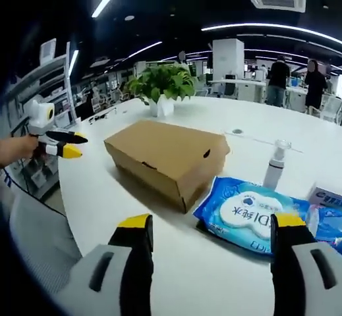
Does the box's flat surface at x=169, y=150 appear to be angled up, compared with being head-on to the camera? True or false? true
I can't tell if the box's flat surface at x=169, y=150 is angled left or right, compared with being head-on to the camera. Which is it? left
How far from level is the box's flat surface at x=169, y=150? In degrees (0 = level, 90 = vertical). 2°
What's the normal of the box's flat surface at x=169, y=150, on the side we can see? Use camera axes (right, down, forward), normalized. (-0.21, -0.79, -0.57)
